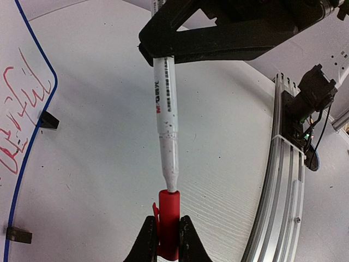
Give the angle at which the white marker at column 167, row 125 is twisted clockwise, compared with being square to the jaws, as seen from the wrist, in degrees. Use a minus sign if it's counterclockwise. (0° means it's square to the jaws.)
-4

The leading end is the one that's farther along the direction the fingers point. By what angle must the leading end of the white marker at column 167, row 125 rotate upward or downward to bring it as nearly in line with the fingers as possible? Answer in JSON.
{"turn": "down", "degrees": 64}

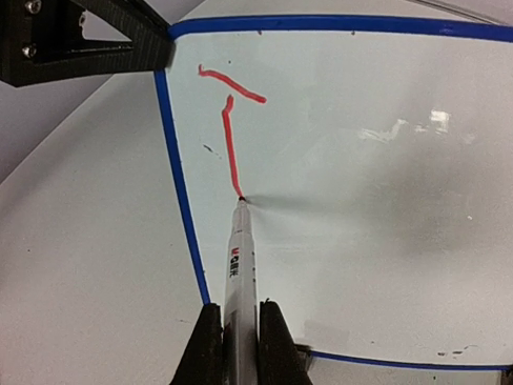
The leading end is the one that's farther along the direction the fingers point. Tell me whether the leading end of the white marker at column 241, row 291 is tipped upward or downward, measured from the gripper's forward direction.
down

